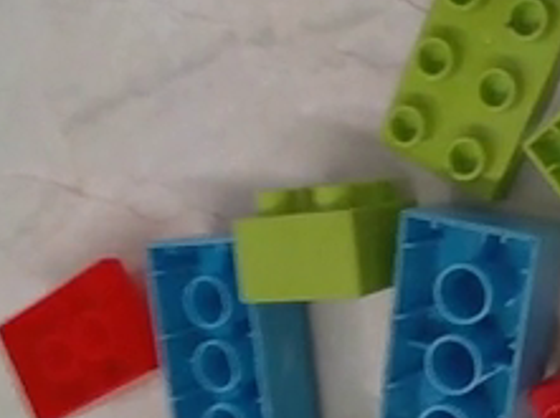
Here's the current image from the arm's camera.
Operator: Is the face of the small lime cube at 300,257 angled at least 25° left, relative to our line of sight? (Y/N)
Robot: Y
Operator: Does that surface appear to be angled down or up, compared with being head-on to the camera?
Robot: Down.
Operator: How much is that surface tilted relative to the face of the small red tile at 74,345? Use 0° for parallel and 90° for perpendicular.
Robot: 5°.
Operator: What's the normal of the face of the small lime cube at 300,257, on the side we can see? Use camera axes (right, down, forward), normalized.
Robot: x=-0.57, y=0.11, z=-0.81
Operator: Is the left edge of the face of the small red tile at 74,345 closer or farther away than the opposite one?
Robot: Farther away.
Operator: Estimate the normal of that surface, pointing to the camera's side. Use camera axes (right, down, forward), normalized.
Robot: x=-0.50, y=0.15, z=-0.85
